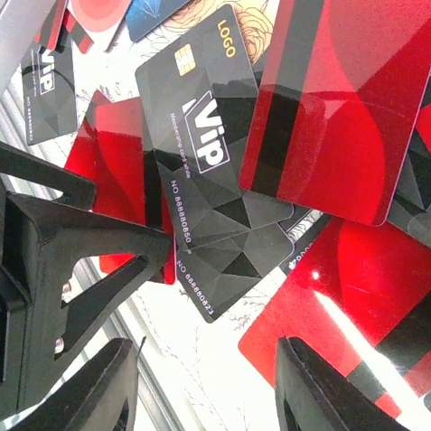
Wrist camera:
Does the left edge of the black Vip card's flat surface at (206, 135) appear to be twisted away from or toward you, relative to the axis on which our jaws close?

away

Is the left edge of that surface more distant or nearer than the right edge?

more distant

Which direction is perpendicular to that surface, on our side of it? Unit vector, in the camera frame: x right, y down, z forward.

x=-0.58, y=0.04, z=-0.81

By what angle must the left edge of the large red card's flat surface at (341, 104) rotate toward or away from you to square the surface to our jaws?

turn it toward me by 37°

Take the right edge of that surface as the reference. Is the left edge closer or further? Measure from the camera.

further

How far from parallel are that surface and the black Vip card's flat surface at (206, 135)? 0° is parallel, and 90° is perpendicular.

1°

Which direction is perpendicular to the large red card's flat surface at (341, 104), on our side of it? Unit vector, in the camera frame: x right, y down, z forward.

x=-0.60, y=0.03, z=-0.80

